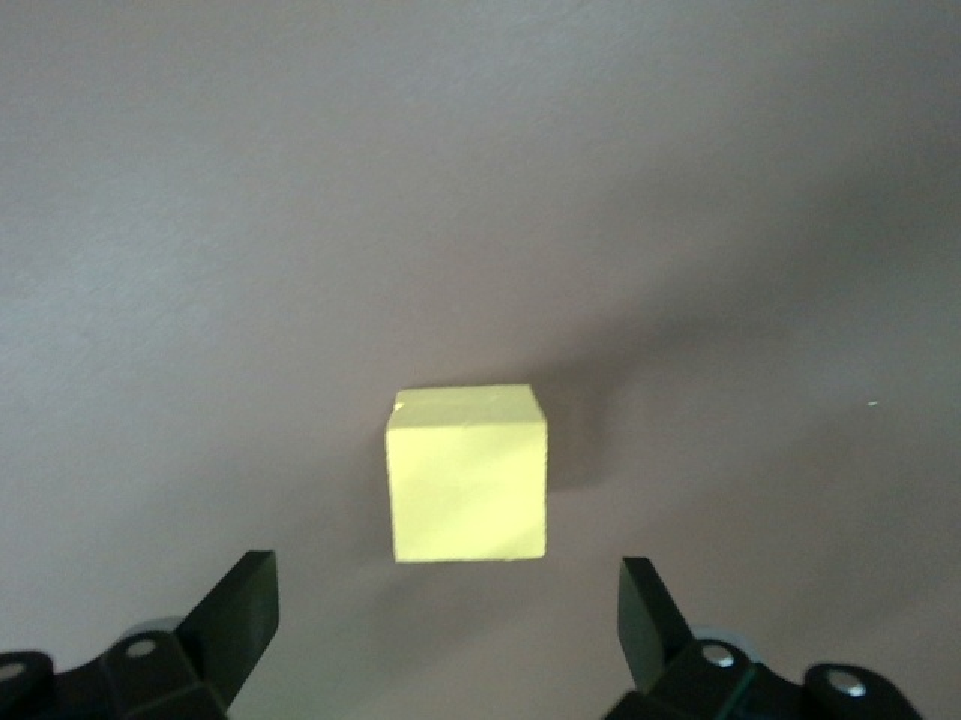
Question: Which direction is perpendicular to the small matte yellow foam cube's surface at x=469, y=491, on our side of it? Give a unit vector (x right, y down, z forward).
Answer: (0.03, 0.21, -0.98)

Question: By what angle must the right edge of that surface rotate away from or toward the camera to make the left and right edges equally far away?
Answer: Turn it toward the camera by 1°

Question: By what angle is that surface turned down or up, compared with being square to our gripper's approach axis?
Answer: Down by 8°

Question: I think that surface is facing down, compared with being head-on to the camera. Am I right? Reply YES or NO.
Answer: YES

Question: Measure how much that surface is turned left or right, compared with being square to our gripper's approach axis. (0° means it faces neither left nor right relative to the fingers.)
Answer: Right by 2°

